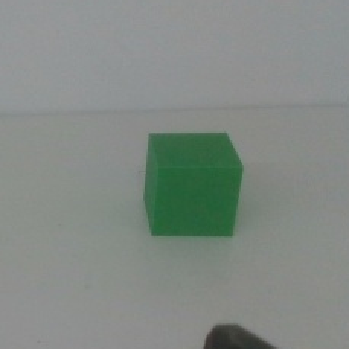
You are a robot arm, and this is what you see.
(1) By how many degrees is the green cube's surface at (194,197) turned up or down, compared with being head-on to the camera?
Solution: 27° down.
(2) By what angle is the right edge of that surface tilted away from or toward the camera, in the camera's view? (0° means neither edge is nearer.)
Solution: 7° away.
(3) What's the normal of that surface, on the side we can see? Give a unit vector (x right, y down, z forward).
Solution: x=0.09, y=0.43, z=-0.90
